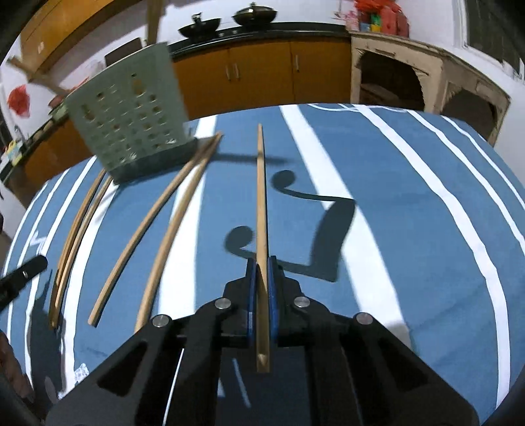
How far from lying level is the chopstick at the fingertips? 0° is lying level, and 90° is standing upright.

2 deg

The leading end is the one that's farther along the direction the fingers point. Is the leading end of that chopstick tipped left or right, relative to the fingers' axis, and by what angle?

Left by 1 deg

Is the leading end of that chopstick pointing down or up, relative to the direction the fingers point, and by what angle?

Up by 34 deg

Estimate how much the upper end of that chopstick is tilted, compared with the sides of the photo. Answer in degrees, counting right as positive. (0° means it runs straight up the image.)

-1

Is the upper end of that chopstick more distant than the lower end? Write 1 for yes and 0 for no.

1

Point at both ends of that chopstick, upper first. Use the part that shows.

<260, 124> and <264, 372>

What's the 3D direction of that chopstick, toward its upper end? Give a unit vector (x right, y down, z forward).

x=-0.01, y=-0.75, z=0.66

